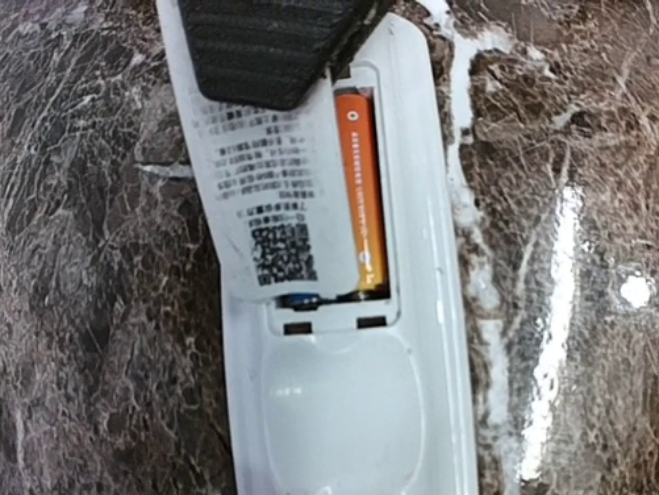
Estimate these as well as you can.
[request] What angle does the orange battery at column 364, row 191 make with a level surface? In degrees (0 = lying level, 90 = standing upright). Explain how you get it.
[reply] Ends: upper column 350, row 91; lower column 378, row 290
Axis, lower to upper (right, down, forward): (-0.12, -0.96, 0.26)
Up: (-0.15, -0.26, -0.96)
Result: 1°
